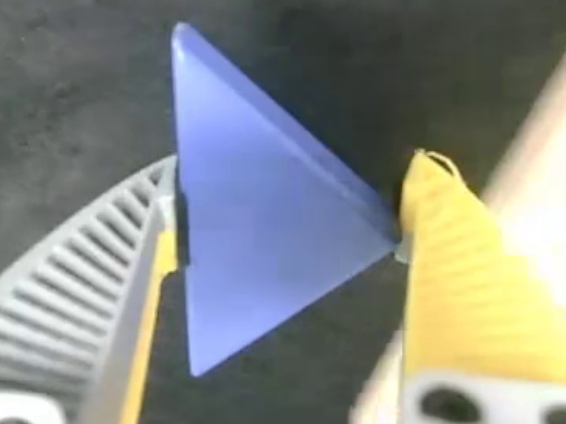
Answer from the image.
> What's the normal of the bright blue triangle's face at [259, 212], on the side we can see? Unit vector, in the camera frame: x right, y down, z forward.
(-0.03, 0.59, -0.80)
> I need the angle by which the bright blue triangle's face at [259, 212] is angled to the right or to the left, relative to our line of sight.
to the left by 4 deg
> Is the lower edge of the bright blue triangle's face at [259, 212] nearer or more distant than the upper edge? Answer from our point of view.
more distant
